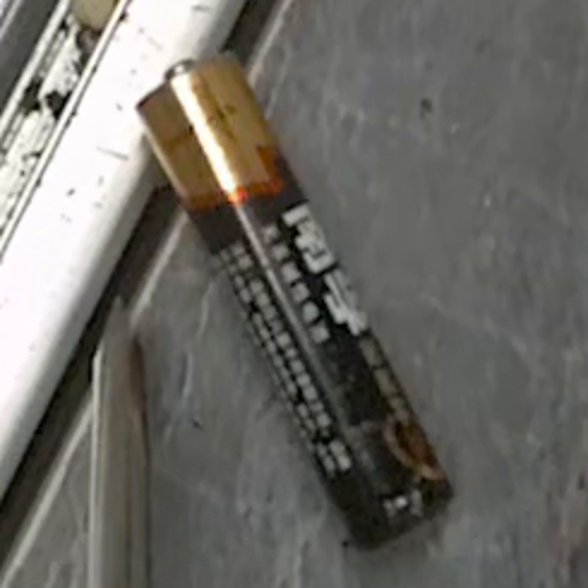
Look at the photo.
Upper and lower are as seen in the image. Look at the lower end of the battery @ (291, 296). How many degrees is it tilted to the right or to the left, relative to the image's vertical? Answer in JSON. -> {"direction": "right", "degrees": 27}
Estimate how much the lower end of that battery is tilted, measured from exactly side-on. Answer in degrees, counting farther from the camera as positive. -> 3
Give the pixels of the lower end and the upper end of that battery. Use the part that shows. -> (409, 531) and (177, 67)
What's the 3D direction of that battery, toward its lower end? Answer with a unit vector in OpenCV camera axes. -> x=0.47, y=0.88, z=0.05
